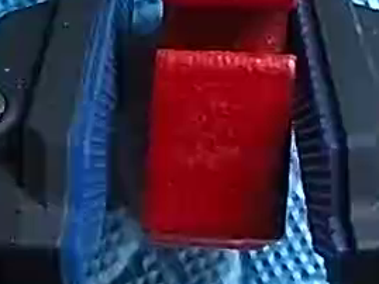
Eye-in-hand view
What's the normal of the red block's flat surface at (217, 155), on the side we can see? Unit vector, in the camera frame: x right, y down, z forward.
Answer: [0.02, 0.36, -0.93]
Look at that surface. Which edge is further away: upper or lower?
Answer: lower
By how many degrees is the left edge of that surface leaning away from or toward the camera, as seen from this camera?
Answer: 3 degrees toward
